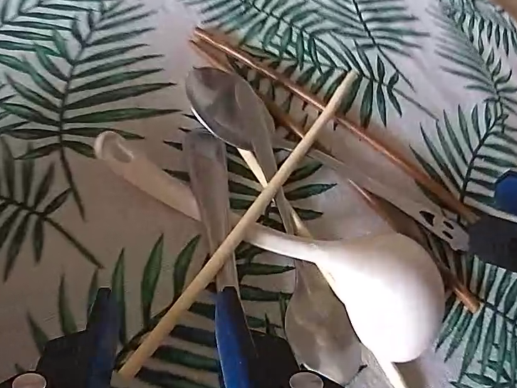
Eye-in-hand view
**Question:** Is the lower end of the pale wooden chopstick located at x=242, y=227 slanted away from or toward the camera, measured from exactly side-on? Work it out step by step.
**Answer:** Ends: lower x=121, y=376; upper x=355, y=72
Axis, upper to lower (right, down, forward): (-0.54, 0.70, -0.46)
Result: Toward

